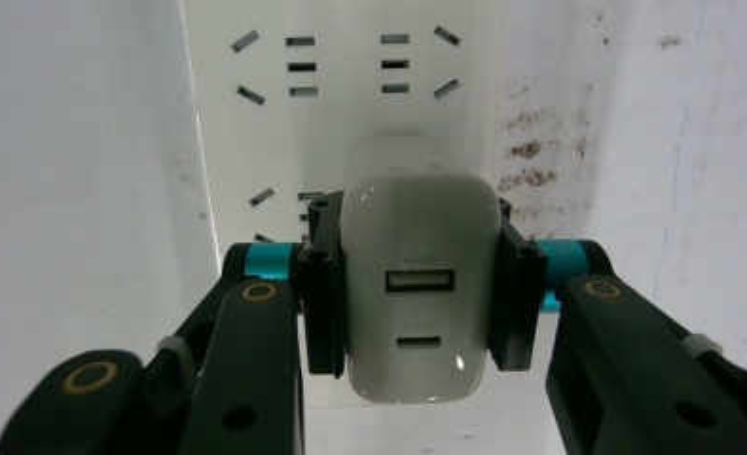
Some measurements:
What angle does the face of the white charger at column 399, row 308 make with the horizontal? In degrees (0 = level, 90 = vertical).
3°
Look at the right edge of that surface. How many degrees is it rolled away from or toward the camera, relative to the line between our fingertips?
1° away
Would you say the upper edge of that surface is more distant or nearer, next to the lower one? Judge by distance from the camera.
Nearer
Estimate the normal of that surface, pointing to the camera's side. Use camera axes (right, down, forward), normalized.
[0.04, 0.27, -0.96]
